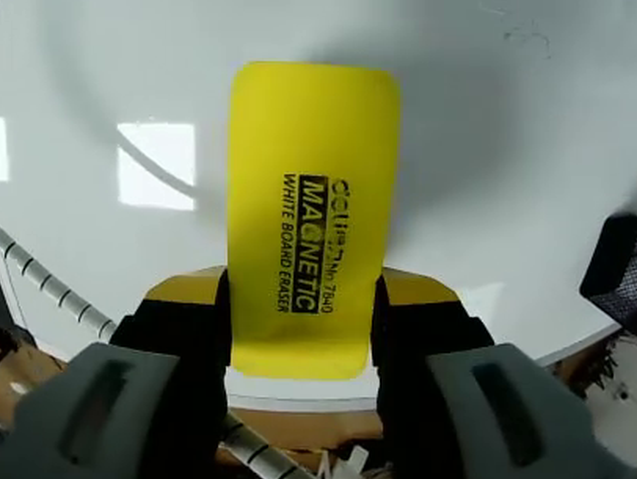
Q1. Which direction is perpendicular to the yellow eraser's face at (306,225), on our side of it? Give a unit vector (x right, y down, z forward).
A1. x=0.06, y=0.30, z=-0.95

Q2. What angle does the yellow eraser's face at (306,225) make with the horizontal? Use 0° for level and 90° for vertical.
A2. 7 deg

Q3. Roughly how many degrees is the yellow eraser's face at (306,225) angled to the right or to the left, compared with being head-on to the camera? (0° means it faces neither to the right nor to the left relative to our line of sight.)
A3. 1 deg right

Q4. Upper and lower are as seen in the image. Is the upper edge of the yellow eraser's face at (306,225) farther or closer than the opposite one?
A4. Closer

